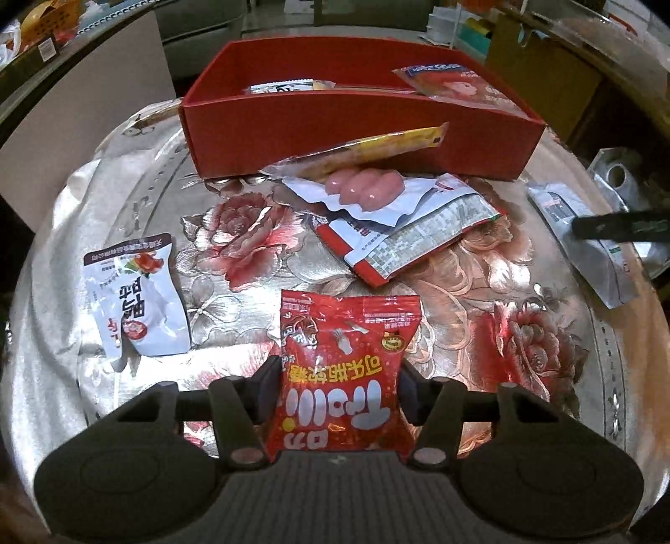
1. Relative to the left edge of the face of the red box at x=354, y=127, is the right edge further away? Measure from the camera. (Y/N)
Y
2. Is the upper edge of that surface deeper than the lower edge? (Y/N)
N
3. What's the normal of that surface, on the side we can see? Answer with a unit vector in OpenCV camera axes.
x=0.09, y=0.84, z=-0.53
